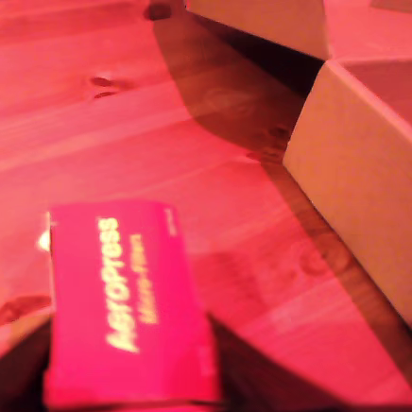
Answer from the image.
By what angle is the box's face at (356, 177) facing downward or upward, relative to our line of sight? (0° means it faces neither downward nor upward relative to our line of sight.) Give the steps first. Normal (right, down, forward): x=-0.91, y=0.12, z=-0.40
Result: down by 8 deg
